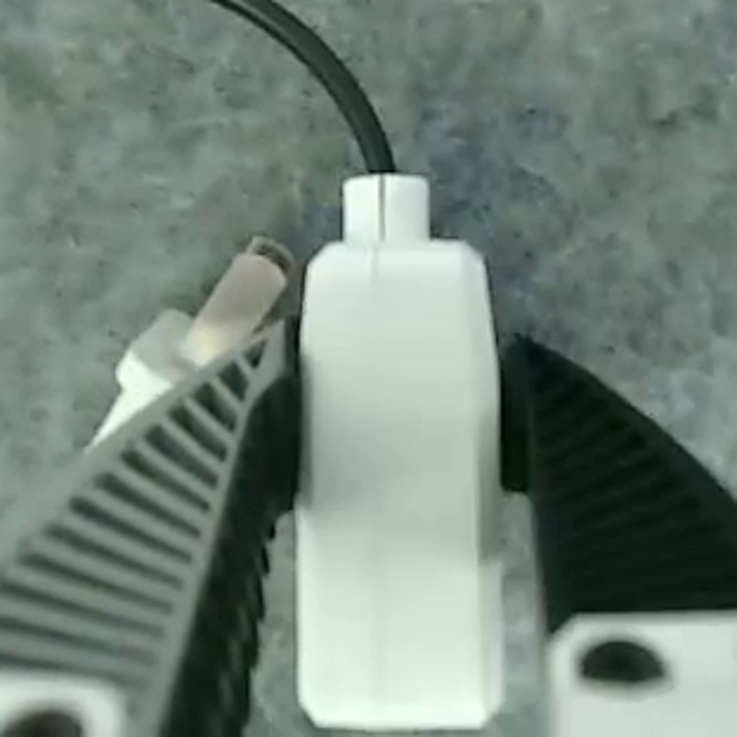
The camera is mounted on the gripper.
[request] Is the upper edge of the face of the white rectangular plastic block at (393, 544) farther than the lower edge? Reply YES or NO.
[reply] NO
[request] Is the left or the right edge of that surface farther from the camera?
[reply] the left edge
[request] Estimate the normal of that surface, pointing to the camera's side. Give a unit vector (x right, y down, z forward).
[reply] (-0.16, 0.12, -0.98)
